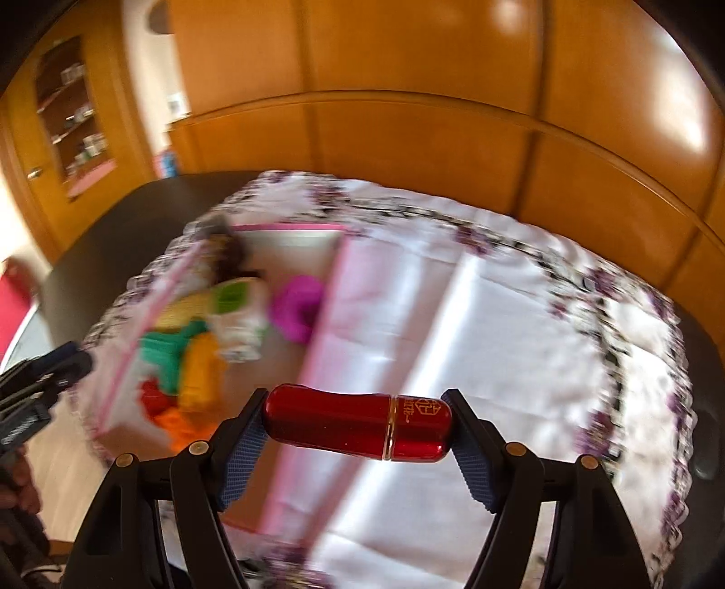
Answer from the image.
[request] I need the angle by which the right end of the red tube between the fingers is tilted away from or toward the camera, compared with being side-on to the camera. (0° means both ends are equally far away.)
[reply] 4° toward the camera.
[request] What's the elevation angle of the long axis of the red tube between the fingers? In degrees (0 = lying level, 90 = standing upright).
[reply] 0°.
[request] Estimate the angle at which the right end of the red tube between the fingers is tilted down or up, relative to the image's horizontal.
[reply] 7° down.
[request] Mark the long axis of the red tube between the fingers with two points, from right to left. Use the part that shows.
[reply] (450, 433) and (263, 409)
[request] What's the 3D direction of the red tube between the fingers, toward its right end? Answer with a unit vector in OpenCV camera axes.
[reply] x=0.99, y=0.09, z=-0.09
